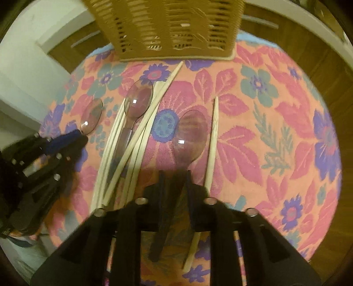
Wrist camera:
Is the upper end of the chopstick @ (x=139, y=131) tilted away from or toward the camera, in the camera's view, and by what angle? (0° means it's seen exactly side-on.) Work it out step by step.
Ends: upper (x=182, y=61); lower (x=104, y=205)
Axis, lower to upper (right, down, forward): [0.43, -0.88, 0.20]
Result: Away by 13 degrees
